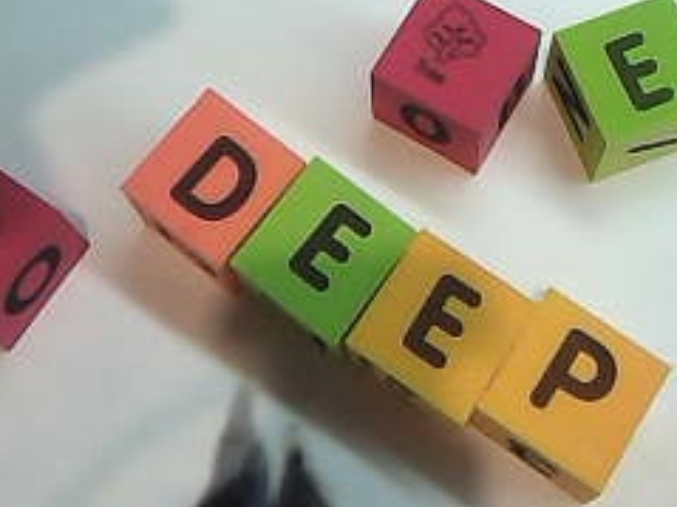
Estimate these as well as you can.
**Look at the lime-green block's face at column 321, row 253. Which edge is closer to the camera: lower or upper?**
The lower edge

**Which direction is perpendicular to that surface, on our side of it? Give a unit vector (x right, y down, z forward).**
x=-0.04, y=-0.23, z=-0.97

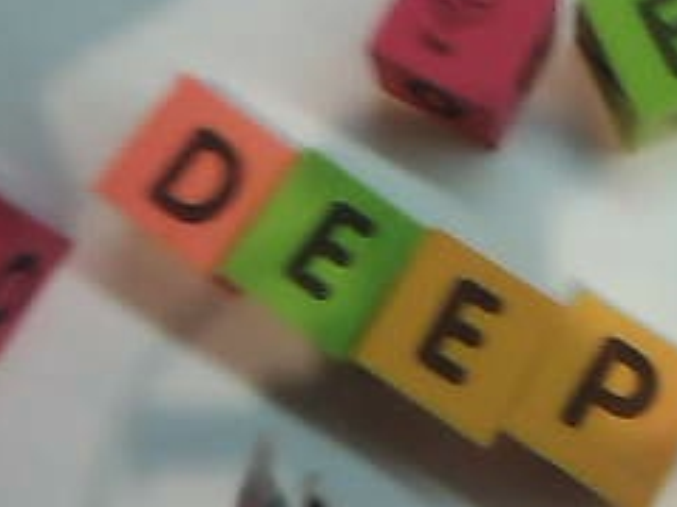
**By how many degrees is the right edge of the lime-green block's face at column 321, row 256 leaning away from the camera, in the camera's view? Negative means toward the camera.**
-7

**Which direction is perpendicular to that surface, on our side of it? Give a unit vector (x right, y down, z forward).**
x=-0.11, y=-0.14, z=-0.98

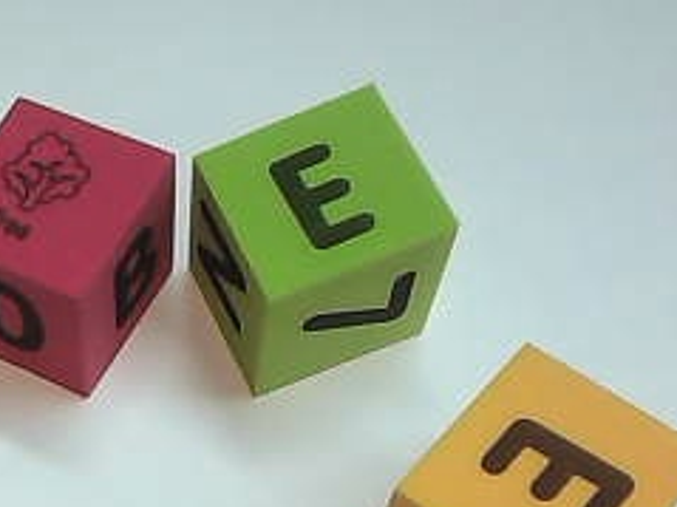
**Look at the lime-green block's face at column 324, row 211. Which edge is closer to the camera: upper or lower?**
The lower edge

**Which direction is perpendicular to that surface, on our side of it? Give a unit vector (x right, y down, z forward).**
x=0.09, y=-0.57, z=-0.82

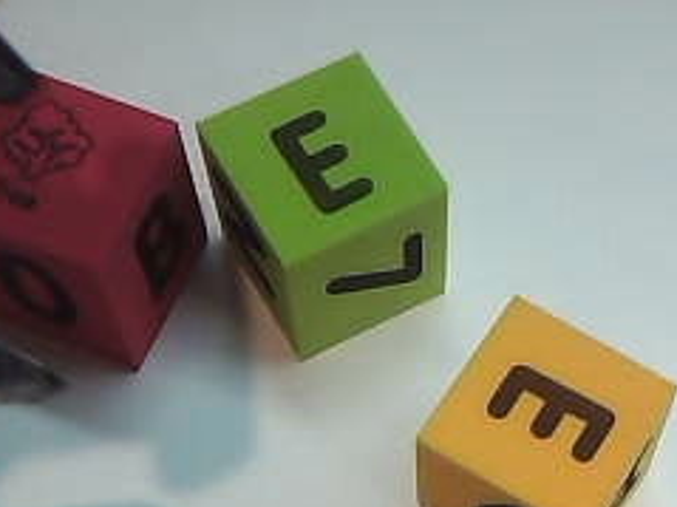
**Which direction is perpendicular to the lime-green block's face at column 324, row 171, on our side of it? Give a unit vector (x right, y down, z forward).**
x=-0.05, y=-0.56, z=-0.83

